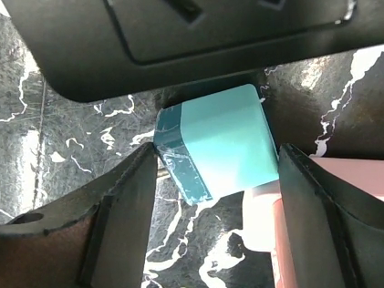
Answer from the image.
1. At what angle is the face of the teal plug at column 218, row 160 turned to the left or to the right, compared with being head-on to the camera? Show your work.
Normal (right, down, forward): x=-0.06, y=0.62, z=-0.78
Result: 0°
